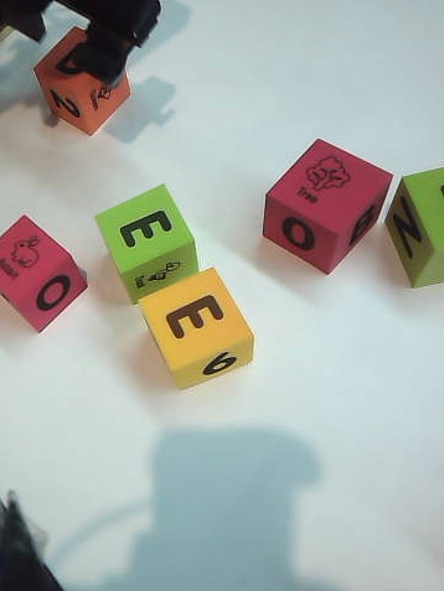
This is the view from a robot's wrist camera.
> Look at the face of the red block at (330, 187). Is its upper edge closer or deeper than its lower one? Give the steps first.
Normal (right, down, forward): x=-0.04, y=-0.41, z=-0.91
Result: deeper
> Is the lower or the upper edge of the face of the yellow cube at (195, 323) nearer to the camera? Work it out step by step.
Normal (right, down, forward): x=-0.01, y=-0.40, z=-0.92
Result: lower
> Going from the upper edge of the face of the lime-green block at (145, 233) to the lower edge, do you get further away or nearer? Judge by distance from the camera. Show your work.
Normal (right, down, forward): x=-0.02, y=-0.41, z=-0.91
Result: nearer
